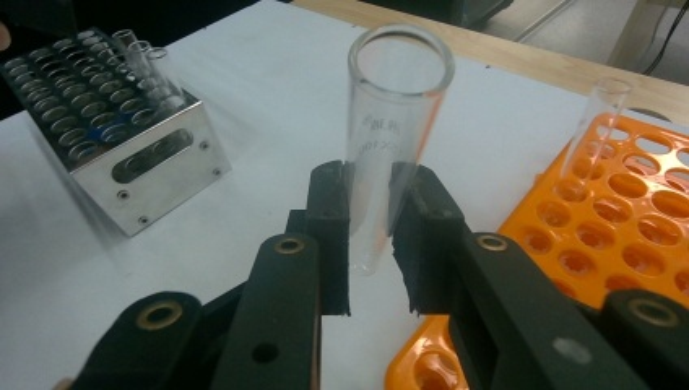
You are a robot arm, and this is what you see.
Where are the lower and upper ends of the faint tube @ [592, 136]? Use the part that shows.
[571, 188] and [615, 79]
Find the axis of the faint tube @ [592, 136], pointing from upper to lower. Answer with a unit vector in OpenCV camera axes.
[0.27, 0.56, 0.78]
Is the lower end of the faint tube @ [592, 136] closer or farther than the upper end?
farther
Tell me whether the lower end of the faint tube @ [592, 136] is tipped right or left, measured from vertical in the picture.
left
